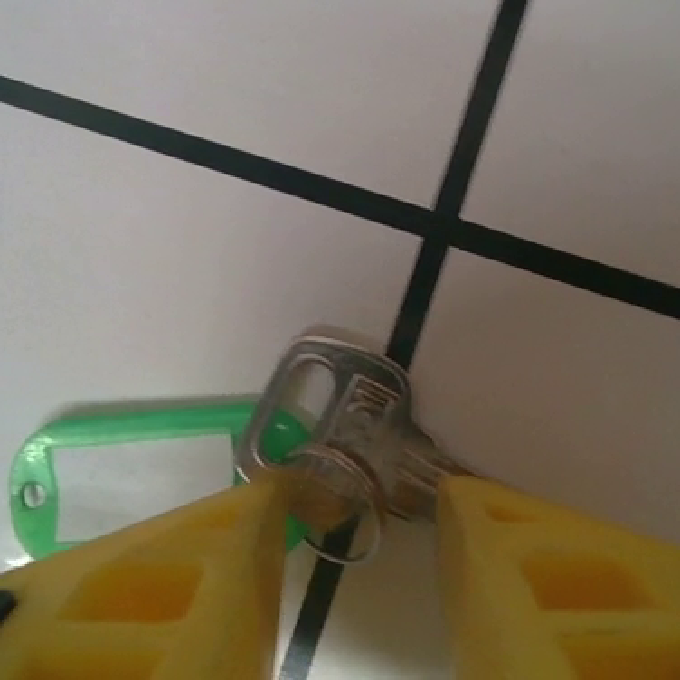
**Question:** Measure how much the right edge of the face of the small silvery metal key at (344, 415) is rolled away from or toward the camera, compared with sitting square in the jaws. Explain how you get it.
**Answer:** Normal (right, down, forward): (-0.22, 0.00, -0.98)
Line between the fingertips: (1.00, -0.02, -0.02)
Result: toward the camera by 11°

